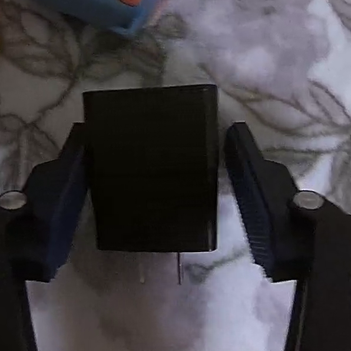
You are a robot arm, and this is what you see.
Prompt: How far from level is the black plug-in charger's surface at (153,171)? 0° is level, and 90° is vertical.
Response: 18 degrees

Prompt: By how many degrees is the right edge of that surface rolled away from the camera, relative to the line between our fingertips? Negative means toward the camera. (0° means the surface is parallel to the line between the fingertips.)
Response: -7

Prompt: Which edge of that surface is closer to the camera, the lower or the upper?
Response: the upper edge

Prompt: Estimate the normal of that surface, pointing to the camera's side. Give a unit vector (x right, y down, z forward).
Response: [-0.07, 0.35, -0.93]

